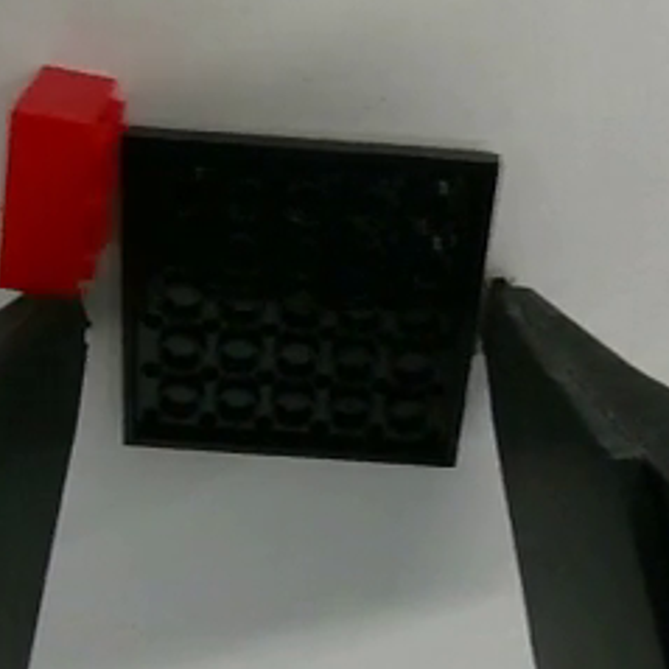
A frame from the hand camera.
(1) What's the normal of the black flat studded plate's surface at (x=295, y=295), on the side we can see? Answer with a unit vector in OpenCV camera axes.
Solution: (-0.02, 0.52, -0.85)
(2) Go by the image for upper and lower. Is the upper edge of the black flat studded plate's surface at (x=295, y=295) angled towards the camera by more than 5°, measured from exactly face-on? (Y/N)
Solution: Y
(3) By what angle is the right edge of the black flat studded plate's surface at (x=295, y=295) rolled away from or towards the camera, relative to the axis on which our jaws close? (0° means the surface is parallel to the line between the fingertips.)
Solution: 1° towards
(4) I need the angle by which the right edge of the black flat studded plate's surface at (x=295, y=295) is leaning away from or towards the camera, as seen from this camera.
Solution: 3° towards
